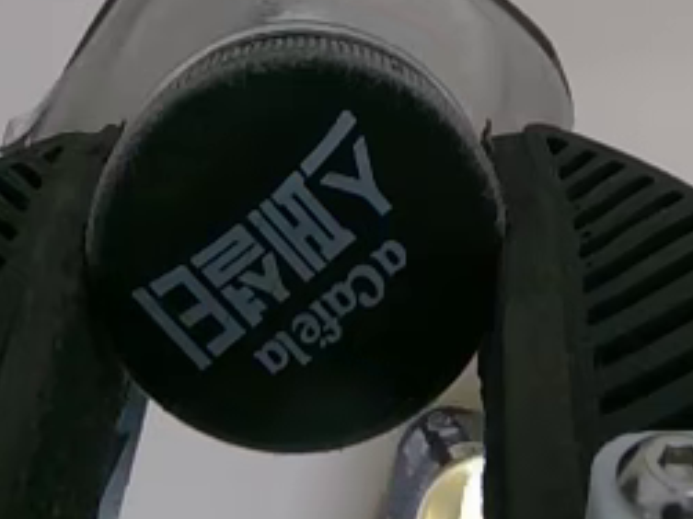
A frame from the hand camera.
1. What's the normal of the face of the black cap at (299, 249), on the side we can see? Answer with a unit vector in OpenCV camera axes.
x=-0.02, y=0.36, z=-0.93
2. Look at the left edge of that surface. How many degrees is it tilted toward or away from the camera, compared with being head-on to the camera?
4 deg away.
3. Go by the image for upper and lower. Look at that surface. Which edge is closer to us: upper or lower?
Upper.
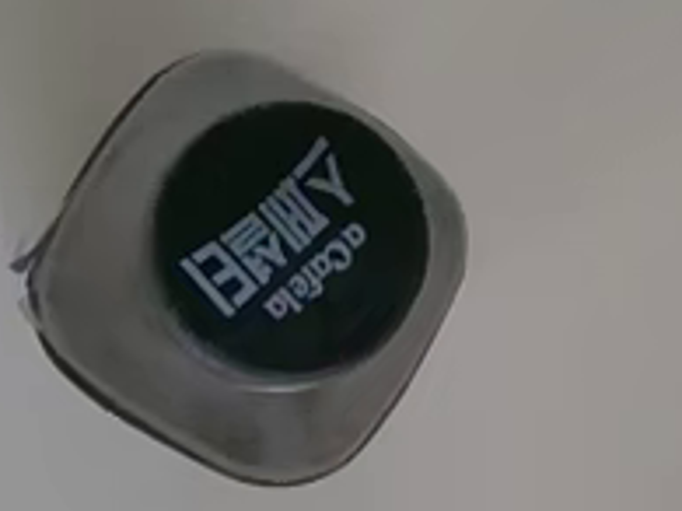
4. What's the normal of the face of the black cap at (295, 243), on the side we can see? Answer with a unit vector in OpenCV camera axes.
x=0.14, y=-0.10, z=-0.98
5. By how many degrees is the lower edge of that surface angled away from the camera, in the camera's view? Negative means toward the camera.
-6
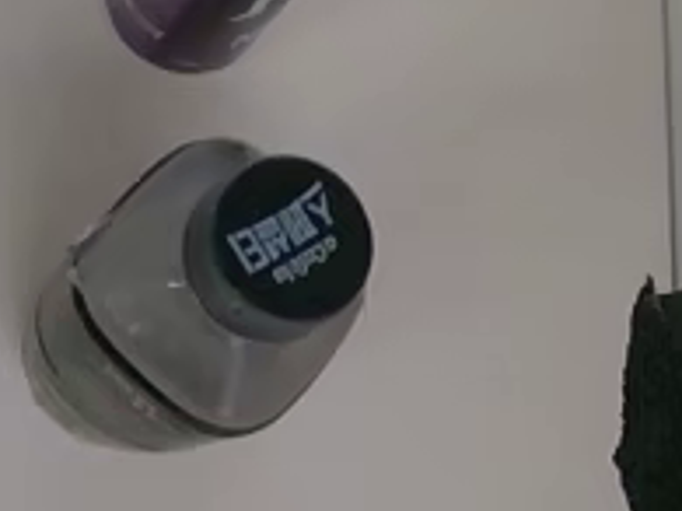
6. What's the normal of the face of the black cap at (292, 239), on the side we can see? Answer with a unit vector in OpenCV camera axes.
x=0.37, y=-0.25, z=-0.90
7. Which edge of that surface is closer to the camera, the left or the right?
Left.
